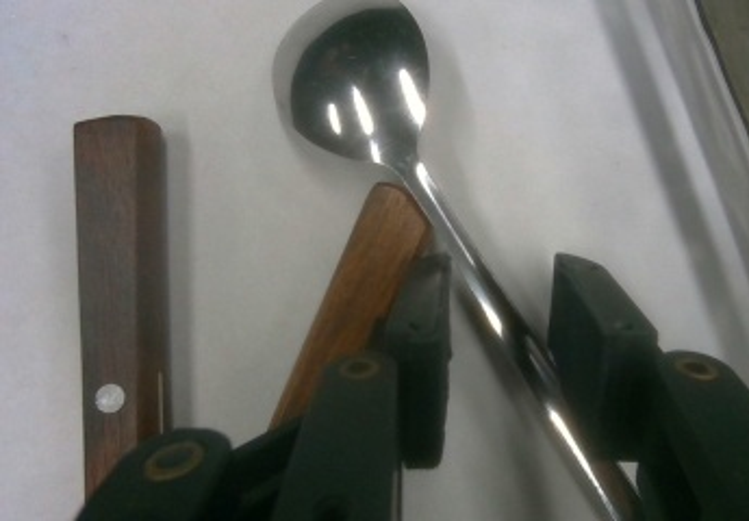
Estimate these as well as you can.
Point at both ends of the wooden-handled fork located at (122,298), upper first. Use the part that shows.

(120,114) and (124,489)

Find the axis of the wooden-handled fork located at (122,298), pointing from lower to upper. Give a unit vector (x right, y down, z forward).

x=-0.07, y=-0.99, z=0.13

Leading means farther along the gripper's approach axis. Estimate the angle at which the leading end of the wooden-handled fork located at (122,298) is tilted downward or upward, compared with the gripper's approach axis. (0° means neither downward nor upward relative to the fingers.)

65 degrees upward

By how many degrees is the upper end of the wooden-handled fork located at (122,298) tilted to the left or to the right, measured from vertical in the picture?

1 degree to the left

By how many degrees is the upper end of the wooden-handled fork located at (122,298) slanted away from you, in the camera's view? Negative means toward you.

5

